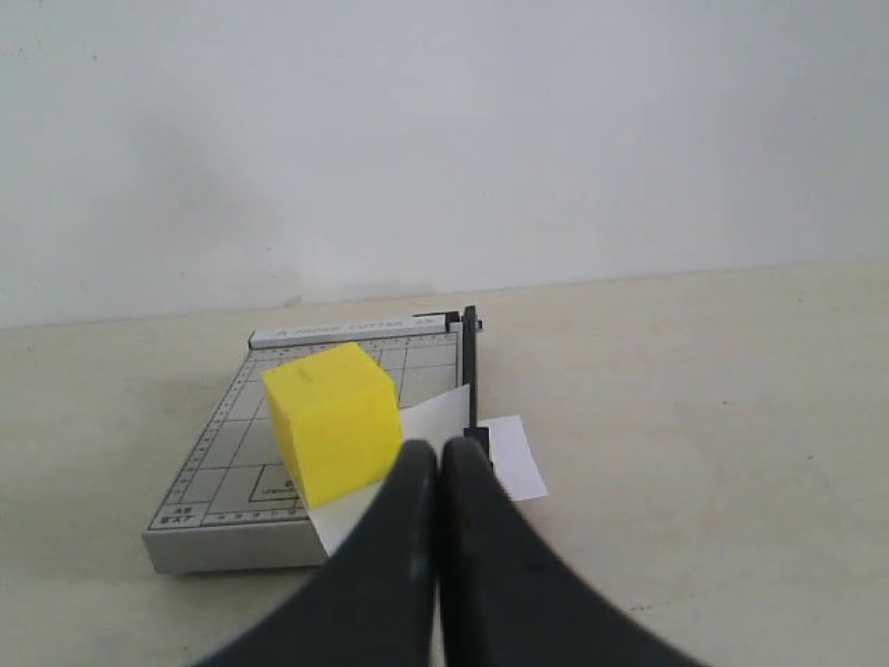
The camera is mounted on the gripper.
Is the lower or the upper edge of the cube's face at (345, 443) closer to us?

upper

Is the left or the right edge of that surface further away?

right

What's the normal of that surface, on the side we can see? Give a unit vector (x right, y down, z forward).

(0.49, 0.35, -0.80)

